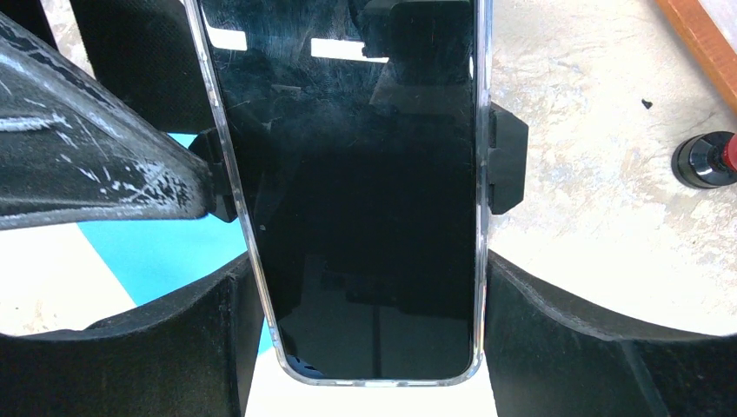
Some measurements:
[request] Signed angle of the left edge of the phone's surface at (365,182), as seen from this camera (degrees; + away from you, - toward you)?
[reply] 7
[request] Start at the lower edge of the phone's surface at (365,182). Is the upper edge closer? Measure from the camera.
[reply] Yes.
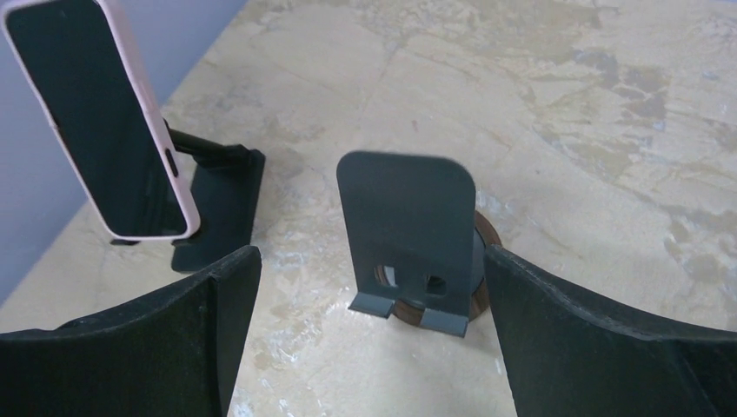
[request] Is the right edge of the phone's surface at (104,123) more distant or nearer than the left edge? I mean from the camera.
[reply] Nearer.
